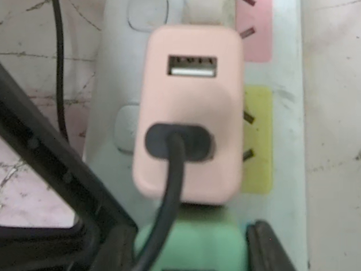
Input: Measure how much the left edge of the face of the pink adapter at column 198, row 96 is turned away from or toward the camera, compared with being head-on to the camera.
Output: away by 3°
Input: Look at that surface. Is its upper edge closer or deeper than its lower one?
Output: deeper
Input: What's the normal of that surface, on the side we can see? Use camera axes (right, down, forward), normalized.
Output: x=-0.10, y=-0.14, z=-0.98
